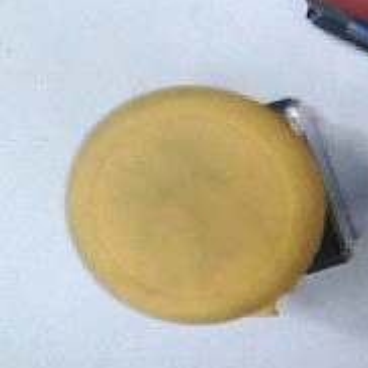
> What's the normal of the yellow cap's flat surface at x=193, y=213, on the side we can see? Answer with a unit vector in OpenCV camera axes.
[-0.23, 0.04, -0.97]
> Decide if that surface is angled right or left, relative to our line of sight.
Left.
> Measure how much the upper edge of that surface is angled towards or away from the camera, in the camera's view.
Towards the camera by 4°.
